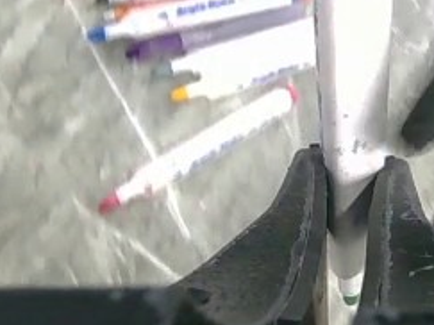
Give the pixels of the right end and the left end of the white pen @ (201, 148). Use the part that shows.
(296, 92) and (99, 210)
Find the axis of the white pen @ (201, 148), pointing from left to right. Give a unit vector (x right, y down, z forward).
(0.71, -0.46, 0.53)
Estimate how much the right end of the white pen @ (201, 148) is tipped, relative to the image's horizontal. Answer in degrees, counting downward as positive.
-31
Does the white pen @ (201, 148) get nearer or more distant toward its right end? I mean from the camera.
more distant
